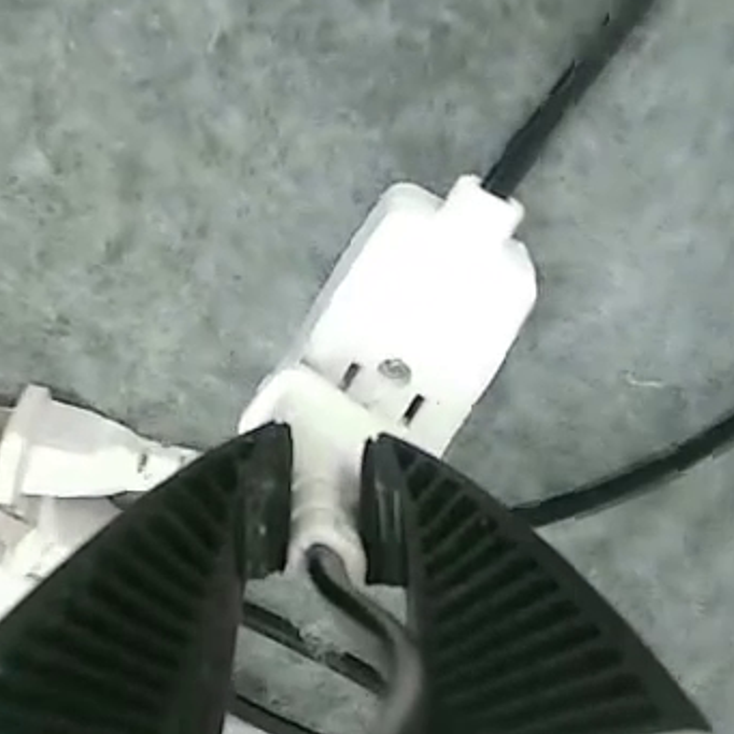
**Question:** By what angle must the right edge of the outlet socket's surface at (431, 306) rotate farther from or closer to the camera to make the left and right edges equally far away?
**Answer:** Turn it 8° closer to the camera

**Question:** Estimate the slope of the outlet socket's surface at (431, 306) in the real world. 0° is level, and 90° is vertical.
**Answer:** 17°

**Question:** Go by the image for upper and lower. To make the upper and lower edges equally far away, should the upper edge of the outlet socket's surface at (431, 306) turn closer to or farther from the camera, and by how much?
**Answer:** Turn it 11° farther from the camera

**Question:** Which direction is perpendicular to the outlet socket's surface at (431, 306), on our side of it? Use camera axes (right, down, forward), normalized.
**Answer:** (0.07, 0.24, -0.97)

